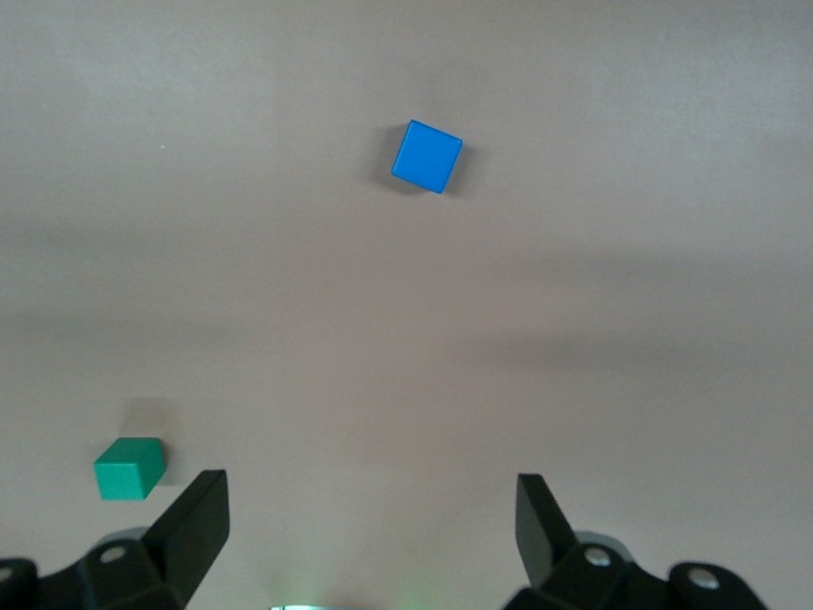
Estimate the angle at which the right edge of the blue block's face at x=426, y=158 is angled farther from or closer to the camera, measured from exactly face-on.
Farther by 5 degrees.
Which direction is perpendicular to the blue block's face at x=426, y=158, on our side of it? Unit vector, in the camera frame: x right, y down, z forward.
[0.05, 0.30, -0.95]
